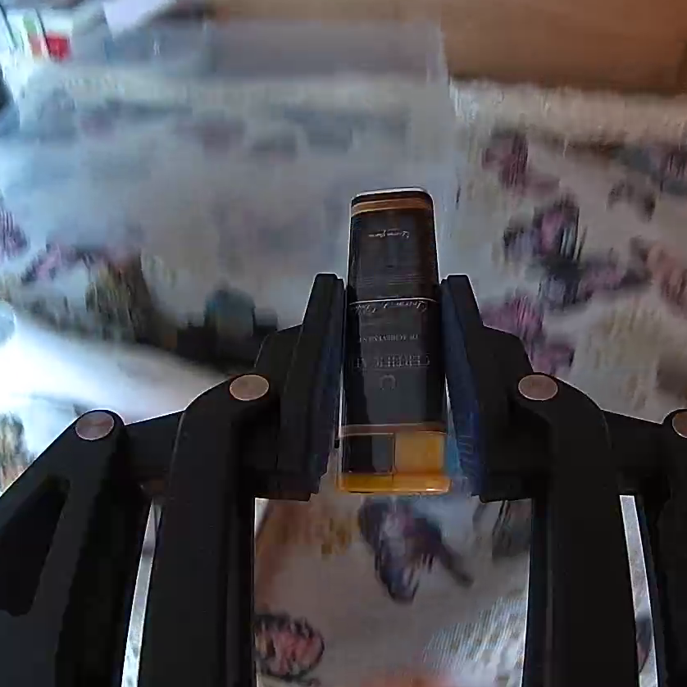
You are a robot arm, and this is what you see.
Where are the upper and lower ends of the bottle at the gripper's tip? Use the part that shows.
column 393, row 189 and column 392, row 494
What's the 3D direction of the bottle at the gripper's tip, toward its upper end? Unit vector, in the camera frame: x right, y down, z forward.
[0.06, -0.89, 0.46]
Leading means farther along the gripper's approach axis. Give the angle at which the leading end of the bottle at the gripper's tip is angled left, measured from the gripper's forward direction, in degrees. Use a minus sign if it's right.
0
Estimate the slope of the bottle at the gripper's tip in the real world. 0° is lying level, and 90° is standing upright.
6 degrees
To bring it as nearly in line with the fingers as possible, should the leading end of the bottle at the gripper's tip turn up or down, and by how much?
Turn it down by 28 degrees
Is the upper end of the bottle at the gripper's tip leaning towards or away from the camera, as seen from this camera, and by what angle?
Away from the camera by 31 degrees
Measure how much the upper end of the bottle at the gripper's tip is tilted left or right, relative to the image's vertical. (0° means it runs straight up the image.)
0 degrees
